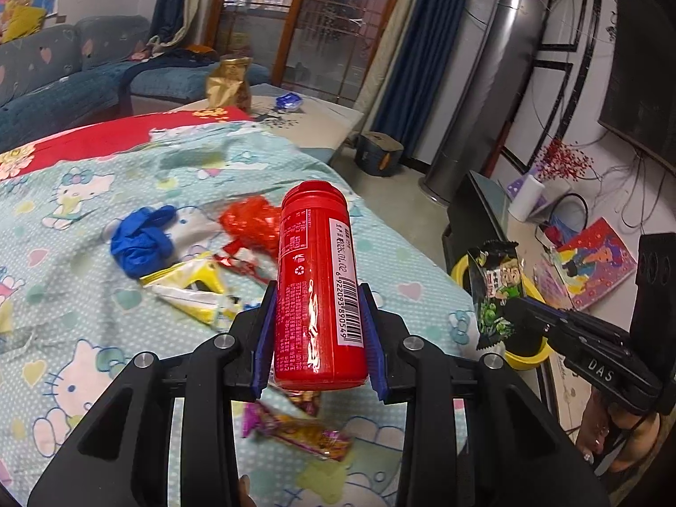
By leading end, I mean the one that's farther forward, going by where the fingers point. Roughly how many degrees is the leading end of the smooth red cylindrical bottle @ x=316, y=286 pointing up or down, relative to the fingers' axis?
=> Up by 36°.
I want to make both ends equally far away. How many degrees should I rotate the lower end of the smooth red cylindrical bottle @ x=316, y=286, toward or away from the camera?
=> Turn it away from the camera by 31°.
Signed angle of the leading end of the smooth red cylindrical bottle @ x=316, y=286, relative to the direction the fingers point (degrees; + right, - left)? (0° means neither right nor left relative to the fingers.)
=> -2
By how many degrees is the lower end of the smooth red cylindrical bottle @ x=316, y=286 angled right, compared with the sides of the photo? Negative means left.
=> 2
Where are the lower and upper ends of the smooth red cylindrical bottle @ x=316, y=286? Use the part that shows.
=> x=320, y=390 and x=312, y=180
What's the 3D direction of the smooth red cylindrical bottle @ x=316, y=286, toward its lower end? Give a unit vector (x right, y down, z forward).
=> (0.08, 0.84, -0.54)
